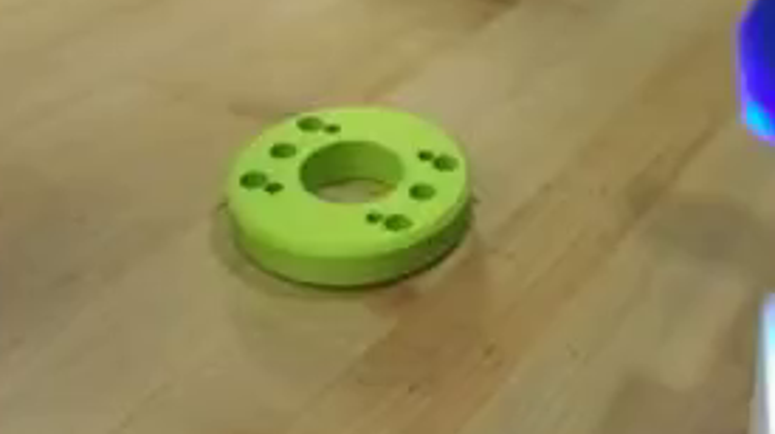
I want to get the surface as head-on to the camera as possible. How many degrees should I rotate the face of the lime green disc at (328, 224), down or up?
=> turn it down by 48 degrees
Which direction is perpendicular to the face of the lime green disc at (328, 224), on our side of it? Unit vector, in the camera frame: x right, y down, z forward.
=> x=-0.04, y=-0.74, z=-0.67
